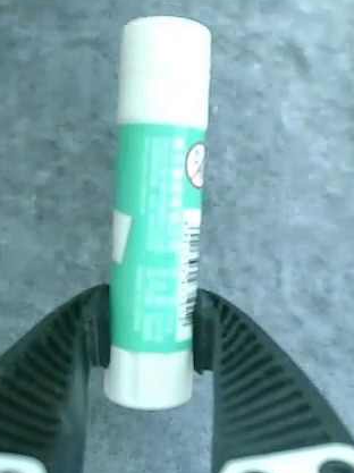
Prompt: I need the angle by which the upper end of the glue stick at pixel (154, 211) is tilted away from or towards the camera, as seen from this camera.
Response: 3 degrees towards

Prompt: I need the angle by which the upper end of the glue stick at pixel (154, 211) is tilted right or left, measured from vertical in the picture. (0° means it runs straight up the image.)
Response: 4 degrees right

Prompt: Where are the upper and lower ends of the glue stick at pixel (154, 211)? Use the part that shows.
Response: (166, 16) and (141, 409)

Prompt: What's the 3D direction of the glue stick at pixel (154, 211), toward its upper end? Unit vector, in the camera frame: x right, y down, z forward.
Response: [0.06, -0.99, -0.09]

